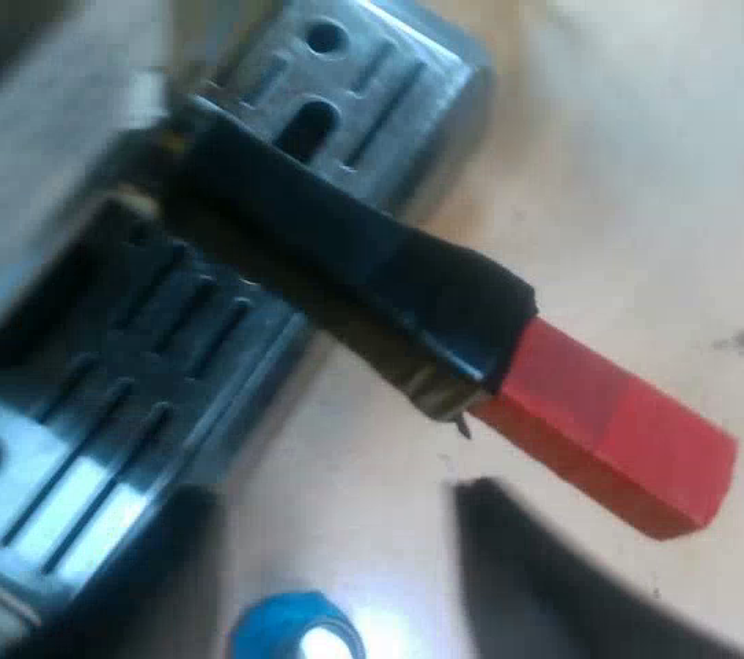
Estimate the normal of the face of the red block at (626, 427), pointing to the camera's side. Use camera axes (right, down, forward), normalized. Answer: x=0.25, y=-0.36, z=-0.90
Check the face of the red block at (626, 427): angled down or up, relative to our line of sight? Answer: up
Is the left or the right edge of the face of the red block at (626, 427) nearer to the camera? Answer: the left edge
